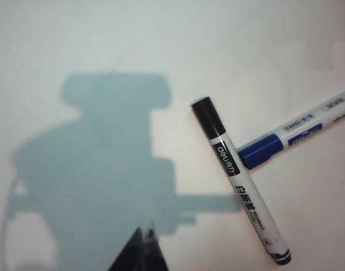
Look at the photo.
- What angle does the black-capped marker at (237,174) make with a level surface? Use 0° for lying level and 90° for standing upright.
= 1°.
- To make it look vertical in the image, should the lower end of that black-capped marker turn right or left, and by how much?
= Turn it 28° left.
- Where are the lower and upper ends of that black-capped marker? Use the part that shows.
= (285,264) and (198,99)
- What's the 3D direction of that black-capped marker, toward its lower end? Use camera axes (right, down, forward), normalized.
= (0.47, 0.88, 0.04)
